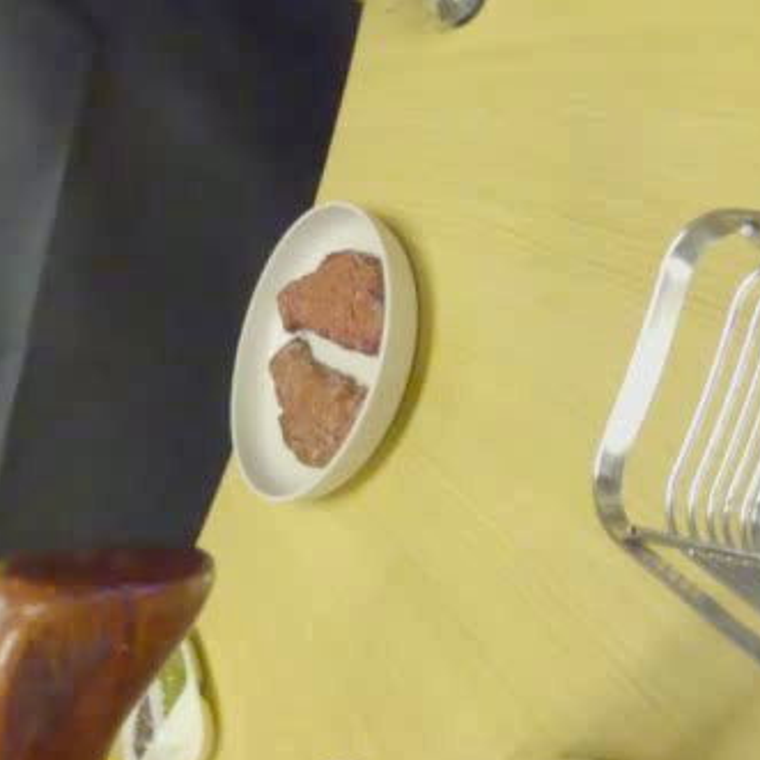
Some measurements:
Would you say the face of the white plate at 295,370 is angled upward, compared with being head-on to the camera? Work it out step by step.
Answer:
Normal (right, down, forward): [-0.79, -0.18, -0.58]
Result: Yes.
